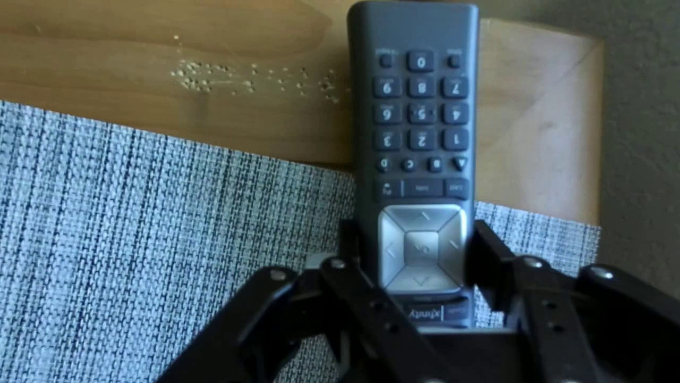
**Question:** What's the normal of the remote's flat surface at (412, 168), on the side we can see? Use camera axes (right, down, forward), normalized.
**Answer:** (0.01, 0.06, -1.00)

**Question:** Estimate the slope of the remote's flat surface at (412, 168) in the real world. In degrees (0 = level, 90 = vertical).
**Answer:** 11 degrees

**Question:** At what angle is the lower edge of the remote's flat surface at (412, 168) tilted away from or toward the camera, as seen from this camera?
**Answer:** 0 degrees

